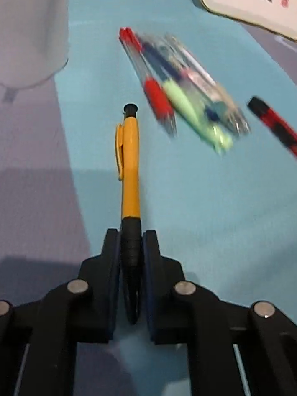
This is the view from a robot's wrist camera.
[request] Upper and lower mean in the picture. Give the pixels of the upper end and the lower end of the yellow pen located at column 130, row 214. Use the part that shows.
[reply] column 126, row 103 and column 134, row 323
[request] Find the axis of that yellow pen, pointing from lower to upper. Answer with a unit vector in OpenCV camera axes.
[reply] x=-0.07, y=-0.87, z=0.49
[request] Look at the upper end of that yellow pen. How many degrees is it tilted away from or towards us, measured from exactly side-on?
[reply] Away from us by 31°
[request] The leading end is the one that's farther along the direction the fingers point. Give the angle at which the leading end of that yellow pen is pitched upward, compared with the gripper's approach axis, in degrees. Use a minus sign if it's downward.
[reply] 40
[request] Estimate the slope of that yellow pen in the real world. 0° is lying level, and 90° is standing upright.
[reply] 4°
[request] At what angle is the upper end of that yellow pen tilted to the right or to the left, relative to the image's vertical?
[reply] To the left by 2°
